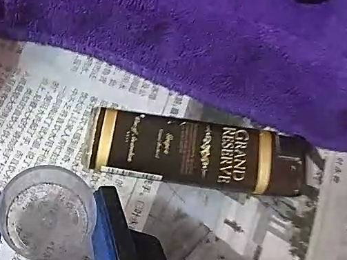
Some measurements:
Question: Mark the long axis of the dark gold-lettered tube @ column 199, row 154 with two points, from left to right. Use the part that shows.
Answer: column 90, row 135 and column 306, row 171

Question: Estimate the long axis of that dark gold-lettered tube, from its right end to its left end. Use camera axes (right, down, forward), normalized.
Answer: [-0.98, -0.17, -0.12]

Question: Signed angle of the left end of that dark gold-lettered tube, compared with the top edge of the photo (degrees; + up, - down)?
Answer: 9

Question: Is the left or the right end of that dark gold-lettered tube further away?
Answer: Right

